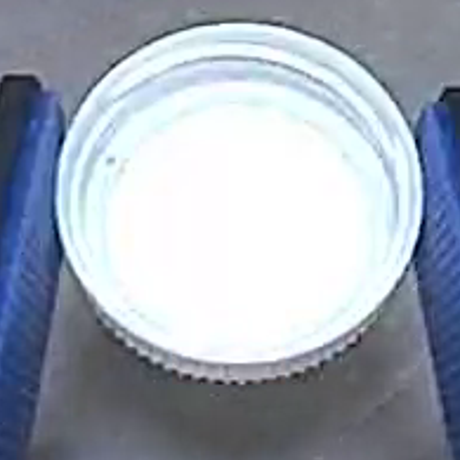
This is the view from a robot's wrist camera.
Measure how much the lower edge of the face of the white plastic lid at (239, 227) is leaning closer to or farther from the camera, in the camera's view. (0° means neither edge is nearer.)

2° closer

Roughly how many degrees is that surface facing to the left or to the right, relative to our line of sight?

1° right

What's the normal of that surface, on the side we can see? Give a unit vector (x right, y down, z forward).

(0.01, -0.04, -1.00)

